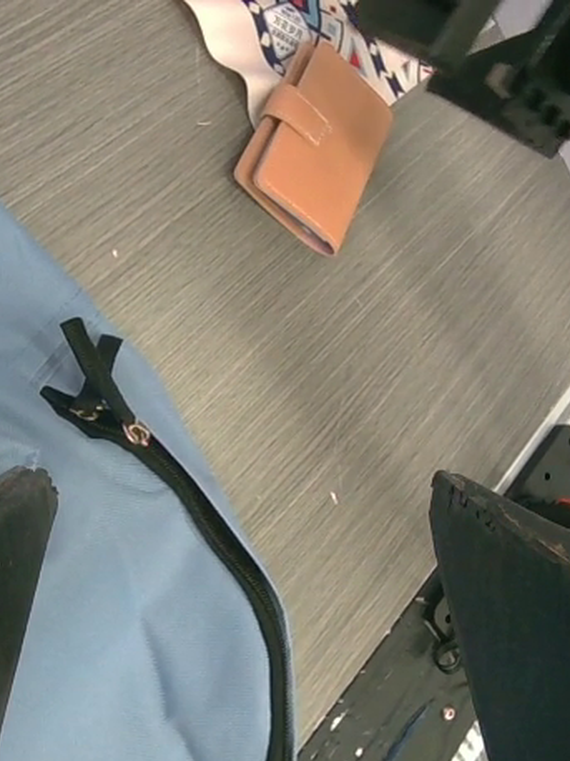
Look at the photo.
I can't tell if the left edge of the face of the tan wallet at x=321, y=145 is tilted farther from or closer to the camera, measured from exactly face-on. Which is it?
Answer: closer
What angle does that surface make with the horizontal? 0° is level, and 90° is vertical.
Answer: 2 deg
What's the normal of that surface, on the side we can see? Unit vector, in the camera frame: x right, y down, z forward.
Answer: (0.57, -0.04, -0.82)
